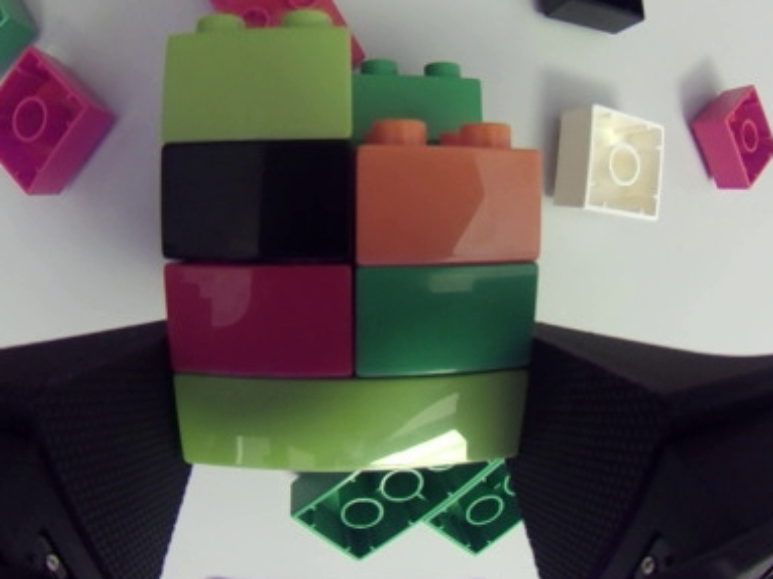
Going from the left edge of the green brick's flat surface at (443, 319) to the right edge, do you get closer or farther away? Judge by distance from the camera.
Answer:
Farther away.
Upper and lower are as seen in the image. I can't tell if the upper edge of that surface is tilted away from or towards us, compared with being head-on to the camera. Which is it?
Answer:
Towards.
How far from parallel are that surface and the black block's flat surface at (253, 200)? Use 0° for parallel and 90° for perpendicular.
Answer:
2 degrees.
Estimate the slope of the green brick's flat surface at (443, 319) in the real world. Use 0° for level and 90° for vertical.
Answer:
2 degrees.
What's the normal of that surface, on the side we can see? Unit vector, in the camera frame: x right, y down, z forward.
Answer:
[0.13, 0.23, -0.96]
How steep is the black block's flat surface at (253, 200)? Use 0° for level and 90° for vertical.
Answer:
3 degrees.
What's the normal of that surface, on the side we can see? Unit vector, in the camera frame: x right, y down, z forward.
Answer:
[0.12, 0.20, -0.97]
